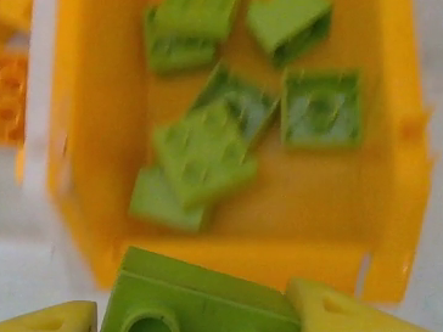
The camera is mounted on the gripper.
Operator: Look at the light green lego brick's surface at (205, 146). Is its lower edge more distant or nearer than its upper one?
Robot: nearer
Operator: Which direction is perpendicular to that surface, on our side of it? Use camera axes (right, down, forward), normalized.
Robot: (0.05, -0.18, -0.98)
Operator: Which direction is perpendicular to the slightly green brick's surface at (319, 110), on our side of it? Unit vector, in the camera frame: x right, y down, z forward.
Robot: (-0.16, -0.07, -0.98)
